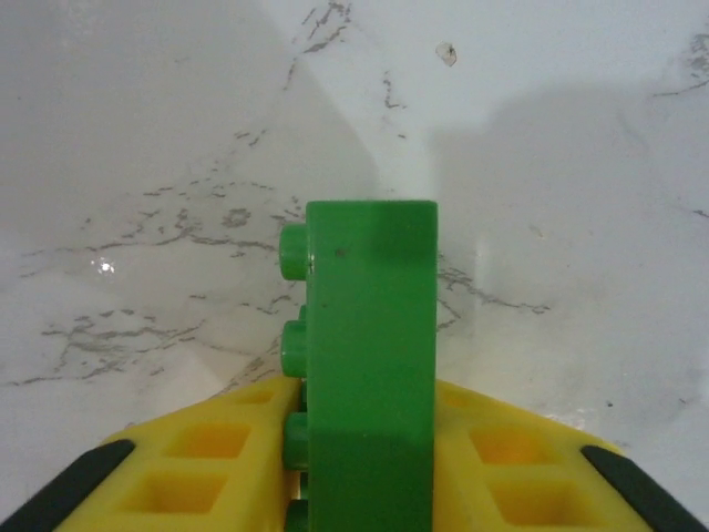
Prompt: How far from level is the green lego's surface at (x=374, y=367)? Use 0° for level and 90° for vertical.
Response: 7°

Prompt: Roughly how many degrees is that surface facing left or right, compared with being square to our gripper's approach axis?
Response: 1° left

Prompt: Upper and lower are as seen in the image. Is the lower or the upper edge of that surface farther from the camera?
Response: The lower edge

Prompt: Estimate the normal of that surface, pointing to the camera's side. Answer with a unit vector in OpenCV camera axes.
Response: x=-0.04, y=0.10, z=-0.99

